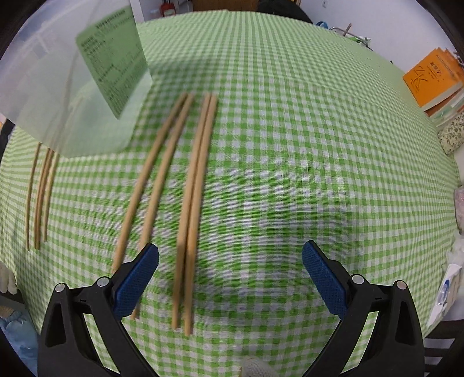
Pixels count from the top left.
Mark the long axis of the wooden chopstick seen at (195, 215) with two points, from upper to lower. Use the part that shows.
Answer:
(214, 95) and (186, 335)
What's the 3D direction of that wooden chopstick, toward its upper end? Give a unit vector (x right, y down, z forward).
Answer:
x=0.08, y=-0.95, z=0.30
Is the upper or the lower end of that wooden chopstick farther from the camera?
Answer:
The upper end.
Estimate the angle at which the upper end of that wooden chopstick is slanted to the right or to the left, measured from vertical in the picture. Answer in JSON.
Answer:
{"direction": "right", "degrees": 7}
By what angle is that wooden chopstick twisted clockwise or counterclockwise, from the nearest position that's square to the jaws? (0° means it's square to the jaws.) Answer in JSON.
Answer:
{"direction": "CW", "degrees": 5}
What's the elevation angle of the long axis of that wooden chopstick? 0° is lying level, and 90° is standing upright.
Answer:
0 degrees.
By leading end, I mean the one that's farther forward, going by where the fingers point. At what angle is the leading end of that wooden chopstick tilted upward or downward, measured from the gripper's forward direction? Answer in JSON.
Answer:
{"direction": "up", "degrees": 59}
